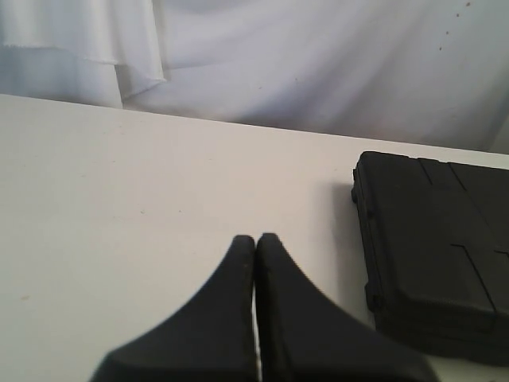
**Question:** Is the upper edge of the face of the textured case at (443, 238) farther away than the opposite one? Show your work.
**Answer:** Normal (right, down, forward): (0.07, -0.84, -0.53)
Result: yes

